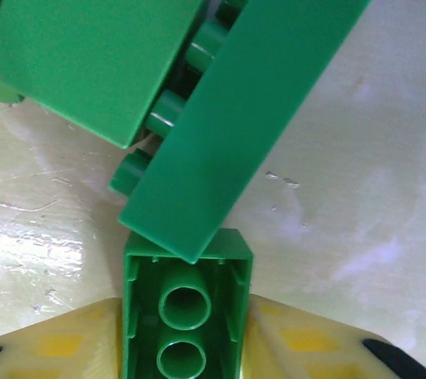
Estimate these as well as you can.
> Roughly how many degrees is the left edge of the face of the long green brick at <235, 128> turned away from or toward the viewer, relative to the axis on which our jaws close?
1° toward the viewer.
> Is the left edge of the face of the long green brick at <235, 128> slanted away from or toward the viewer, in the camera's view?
Toward the viewer.
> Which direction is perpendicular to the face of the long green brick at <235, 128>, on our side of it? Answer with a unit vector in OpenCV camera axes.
x=0.13, y=0.21, z=-0.97
